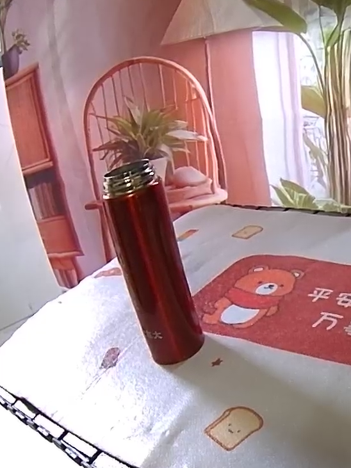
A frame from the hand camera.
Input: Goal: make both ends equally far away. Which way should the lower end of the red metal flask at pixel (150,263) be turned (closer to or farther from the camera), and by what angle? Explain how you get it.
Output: Ends: lower (182,361); upper (127,163)
Axis, upper to lower (right, down, forward): x=0.25, y=0.92, z=0.29
Result: turn it 20 degrees closer to the camera
